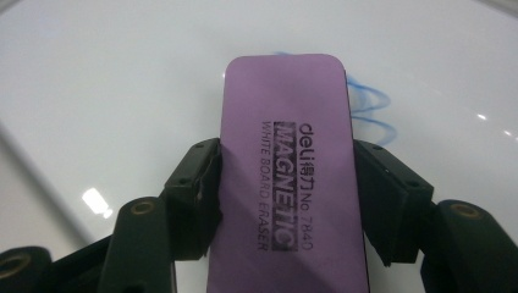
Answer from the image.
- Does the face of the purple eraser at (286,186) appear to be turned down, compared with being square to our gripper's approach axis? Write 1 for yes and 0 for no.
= 0
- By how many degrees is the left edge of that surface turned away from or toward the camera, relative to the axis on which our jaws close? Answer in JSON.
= {"direction": "away", "degrees": 5}
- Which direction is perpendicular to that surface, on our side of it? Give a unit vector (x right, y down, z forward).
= (-0.07, -0.27, -0.96)
